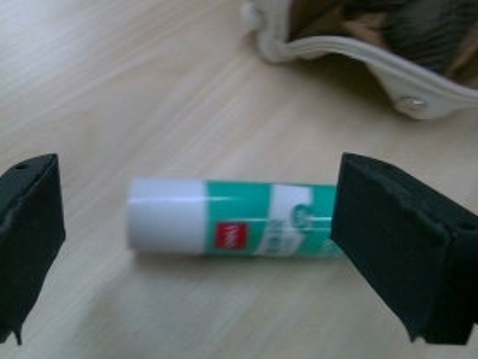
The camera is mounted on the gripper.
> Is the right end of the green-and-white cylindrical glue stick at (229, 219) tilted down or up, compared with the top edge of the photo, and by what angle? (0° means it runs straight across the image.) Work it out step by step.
Ends: right (341, 223); left (127, 215)
Result: down by 2 degrees
